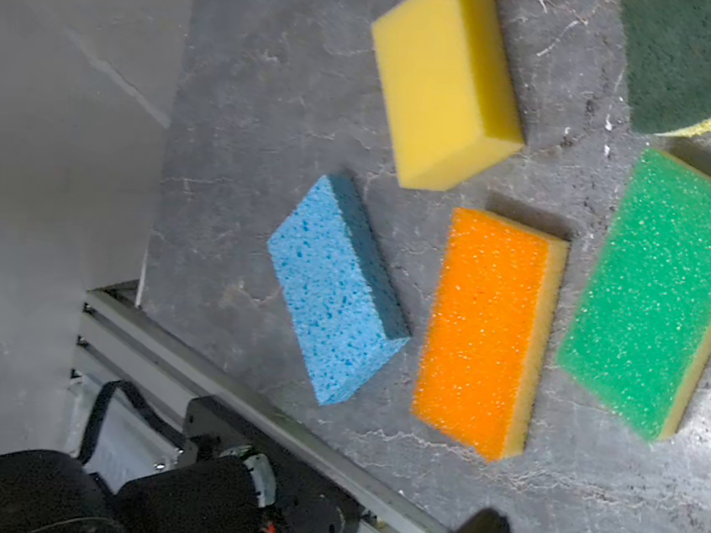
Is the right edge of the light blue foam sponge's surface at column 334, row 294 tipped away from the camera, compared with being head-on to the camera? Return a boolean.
false
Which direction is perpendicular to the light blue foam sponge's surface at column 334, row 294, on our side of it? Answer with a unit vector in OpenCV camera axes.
x=-0.85, y=0.00, z=-0.52
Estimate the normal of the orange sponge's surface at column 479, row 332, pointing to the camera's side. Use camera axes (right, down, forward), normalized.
x=-0.85, y=0.00, z=-0.53
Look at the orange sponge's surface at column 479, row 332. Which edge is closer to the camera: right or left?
the right edge
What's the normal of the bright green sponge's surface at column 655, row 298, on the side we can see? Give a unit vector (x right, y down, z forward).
x=-0.84, y=0.01, z=-0.54
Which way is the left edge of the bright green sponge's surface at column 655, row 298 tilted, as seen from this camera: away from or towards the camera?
away from the camera
